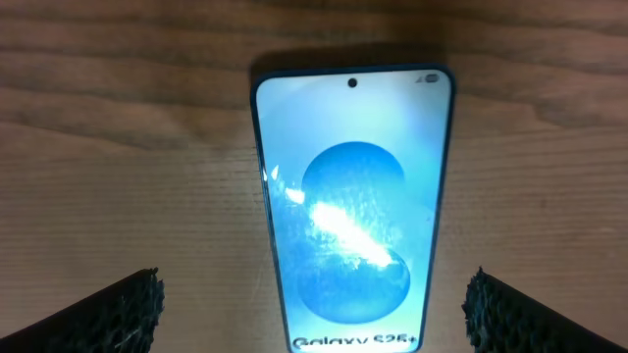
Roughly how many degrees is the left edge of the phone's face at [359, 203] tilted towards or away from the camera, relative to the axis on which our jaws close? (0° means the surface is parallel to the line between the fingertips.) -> 0 degrees.
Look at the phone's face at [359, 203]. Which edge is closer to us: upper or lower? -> Upper.
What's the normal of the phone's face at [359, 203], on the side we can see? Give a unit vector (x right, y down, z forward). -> [-0.01, 0.42, -0.91]
